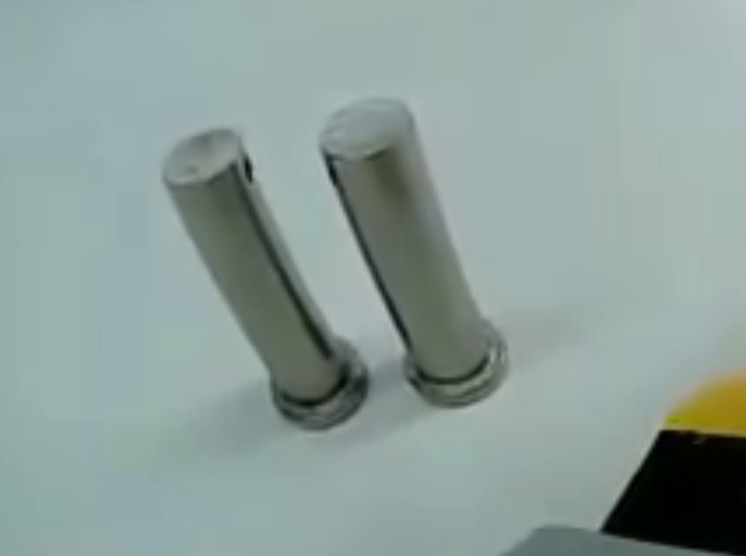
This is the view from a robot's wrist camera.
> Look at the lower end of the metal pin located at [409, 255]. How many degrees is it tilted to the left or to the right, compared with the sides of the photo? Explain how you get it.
Ends: lower [471, 403]; upper [362, 102]
Result: 20 deg to the right
